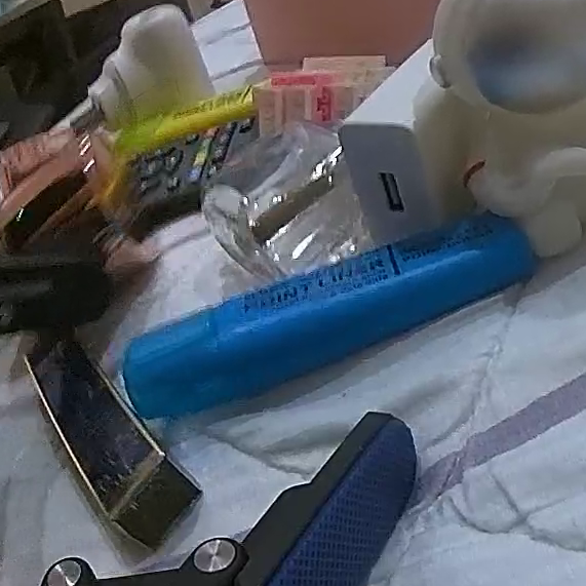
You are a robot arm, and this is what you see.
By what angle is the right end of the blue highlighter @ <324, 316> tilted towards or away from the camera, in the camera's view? Towards the camera by 9 degrees
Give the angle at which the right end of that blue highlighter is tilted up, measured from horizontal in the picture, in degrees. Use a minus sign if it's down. 21
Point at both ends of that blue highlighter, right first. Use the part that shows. <528, 239> and <127, 395>
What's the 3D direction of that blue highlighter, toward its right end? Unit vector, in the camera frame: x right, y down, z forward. (0.92, -0.34, -0.18)
